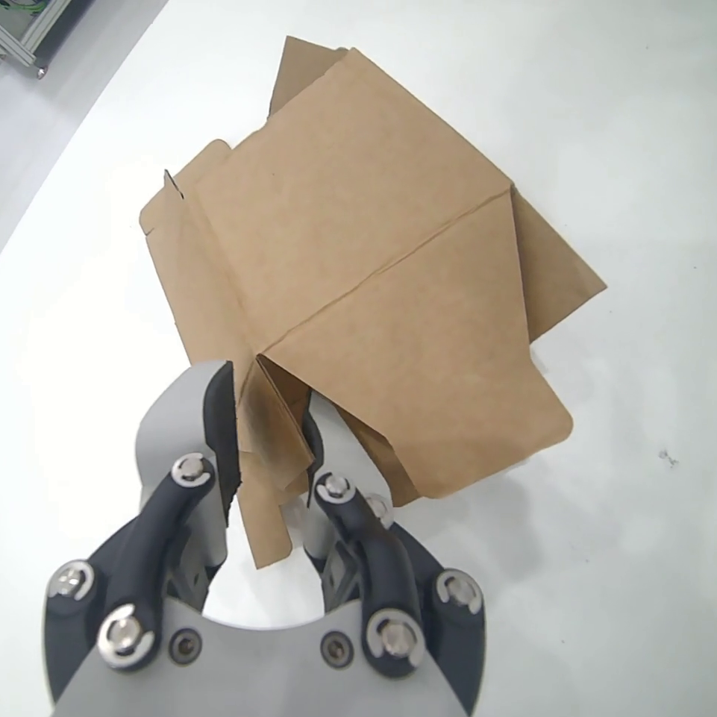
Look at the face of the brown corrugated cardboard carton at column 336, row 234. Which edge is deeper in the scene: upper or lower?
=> Upper
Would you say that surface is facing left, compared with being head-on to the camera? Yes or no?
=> Yes
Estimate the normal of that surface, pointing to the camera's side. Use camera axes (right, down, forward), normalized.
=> [-0.18, -0.25, -0.95]
